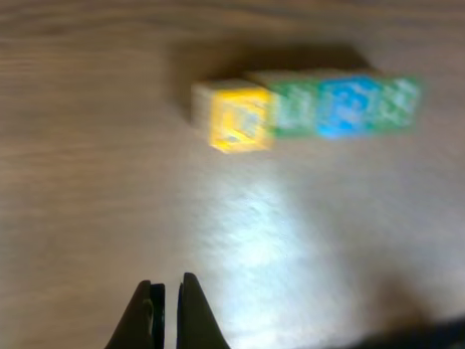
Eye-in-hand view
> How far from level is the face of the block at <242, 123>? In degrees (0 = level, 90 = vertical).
3 deg
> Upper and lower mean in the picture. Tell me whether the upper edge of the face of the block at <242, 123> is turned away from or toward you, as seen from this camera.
toward me
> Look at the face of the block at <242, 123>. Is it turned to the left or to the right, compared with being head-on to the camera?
to the right
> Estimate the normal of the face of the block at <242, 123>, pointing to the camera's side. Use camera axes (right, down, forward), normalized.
(0.38, 0.48, -0.79)
